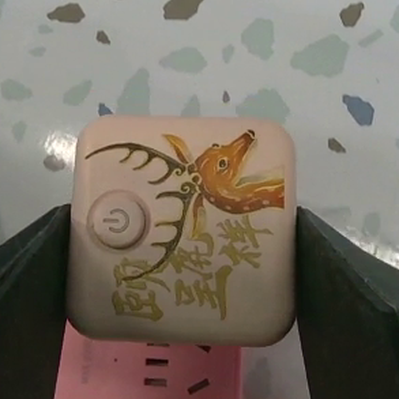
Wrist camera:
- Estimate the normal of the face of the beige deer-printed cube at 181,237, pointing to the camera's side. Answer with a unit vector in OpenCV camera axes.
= (-0.01, -0.15, -0.99)
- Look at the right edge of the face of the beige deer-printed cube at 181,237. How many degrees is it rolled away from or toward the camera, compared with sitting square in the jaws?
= toward by 2°
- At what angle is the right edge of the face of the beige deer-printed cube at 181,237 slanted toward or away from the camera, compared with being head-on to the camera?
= toward by 2°
